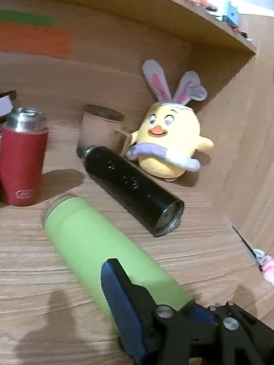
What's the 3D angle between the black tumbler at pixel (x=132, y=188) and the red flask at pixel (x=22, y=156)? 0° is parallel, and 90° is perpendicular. 86°
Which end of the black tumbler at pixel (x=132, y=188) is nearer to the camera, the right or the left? right
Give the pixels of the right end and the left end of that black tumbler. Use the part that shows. (x=175, y=228) and (x=86, y=151)
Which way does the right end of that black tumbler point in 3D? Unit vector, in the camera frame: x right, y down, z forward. [0.65, 0.52, -0.55]
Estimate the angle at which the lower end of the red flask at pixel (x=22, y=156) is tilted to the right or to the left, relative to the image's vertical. left by 7°
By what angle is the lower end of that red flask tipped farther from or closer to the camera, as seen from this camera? farther by 21°
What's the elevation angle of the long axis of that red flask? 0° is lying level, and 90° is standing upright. 88°
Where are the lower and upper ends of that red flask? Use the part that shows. (x=17, y=205) and (x=29, y=108)
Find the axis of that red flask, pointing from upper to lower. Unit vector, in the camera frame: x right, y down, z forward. [-0.31, 0.89, 0.33]
